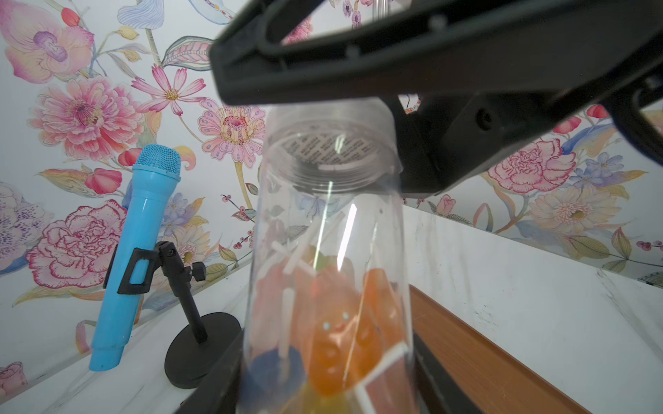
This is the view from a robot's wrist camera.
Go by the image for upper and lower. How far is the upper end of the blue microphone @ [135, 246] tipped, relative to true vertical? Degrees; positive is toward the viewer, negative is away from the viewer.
-17

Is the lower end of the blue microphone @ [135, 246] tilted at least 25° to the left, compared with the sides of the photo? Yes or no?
no

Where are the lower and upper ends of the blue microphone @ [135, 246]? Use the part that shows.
[101, 371] and [163, 145]

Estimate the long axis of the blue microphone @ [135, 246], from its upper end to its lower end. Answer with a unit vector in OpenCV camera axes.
x=-0.15, y=0.98, z=-0.16

